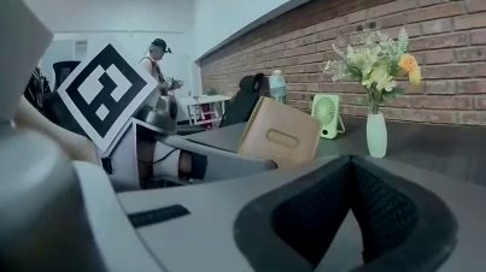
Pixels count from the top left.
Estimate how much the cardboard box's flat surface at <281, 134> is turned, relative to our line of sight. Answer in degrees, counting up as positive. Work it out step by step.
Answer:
Normal (right, down, forward): [0.00, 0.03, -1.00]
Result: -1
